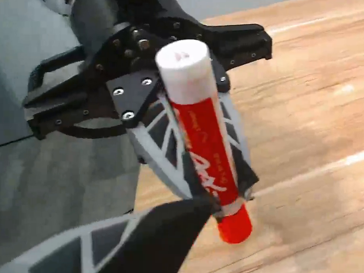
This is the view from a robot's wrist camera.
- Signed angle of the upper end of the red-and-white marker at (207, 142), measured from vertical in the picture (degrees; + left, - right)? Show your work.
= Ends: upper (174, 41); lower (241, 241)
Result: 18
